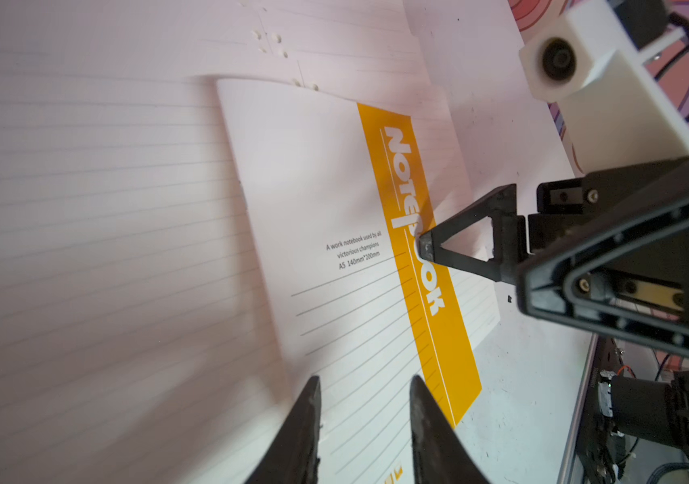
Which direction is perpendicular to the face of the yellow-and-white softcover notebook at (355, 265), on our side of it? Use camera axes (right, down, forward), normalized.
(0.58, -0.14, -0.81)
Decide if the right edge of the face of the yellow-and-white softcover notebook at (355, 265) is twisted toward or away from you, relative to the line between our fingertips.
away
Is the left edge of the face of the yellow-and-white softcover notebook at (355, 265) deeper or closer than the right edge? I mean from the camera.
closer
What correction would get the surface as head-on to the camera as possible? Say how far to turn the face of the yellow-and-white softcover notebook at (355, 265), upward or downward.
turn it down by 5 degrees
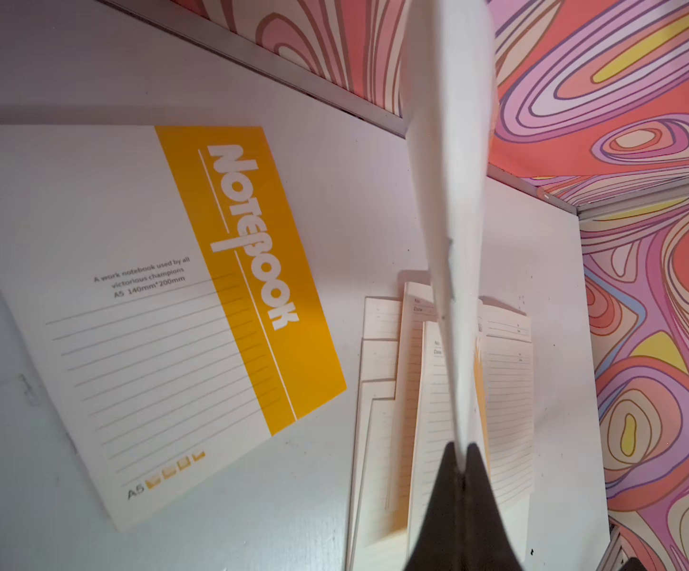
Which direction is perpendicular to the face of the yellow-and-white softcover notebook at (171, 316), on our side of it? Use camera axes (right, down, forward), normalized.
(0.48, -0.10, -0.87)
